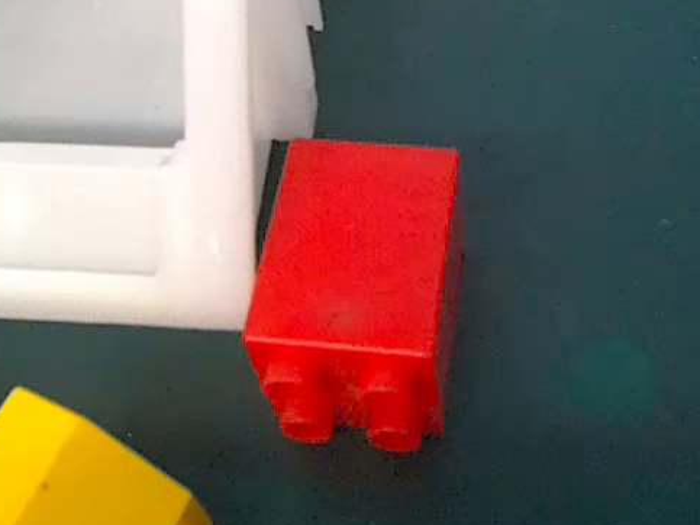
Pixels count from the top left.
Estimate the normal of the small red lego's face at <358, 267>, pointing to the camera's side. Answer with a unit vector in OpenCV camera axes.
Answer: x=-0.11, y=-0.47, z=-0.87
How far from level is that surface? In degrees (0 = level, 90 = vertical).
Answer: 3°
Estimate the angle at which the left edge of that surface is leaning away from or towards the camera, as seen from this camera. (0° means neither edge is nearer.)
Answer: away by 7°
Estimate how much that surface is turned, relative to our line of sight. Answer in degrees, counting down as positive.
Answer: -28
